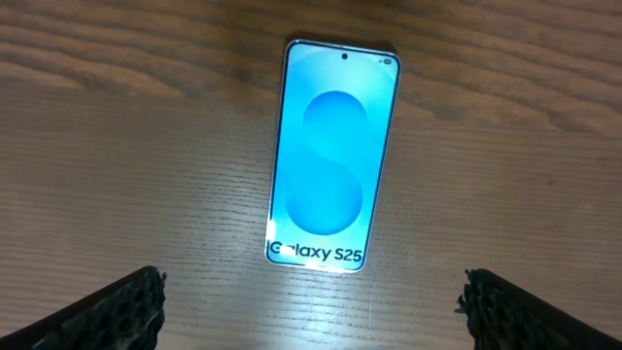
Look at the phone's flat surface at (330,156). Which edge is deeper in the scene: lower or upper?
Lower
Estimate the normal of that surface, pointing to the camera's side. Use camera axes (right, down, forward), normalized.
[0.04, 0.26, -0.97]
